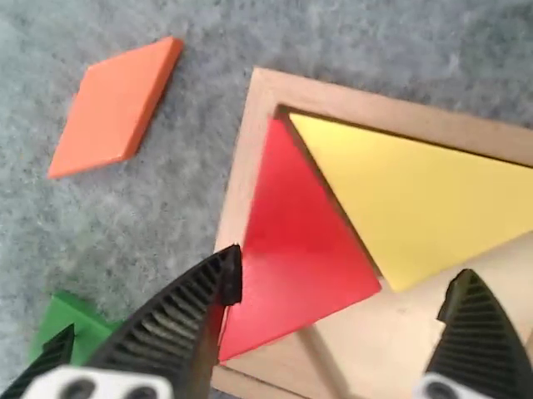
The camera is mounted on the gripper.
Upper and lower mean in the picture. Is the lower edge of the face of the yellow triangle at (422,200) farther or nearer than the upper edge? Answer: Farther
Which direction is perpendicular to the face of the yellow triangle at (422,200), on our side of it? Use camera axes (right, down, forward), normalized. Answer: [-0.24, 0.17, -0.96]
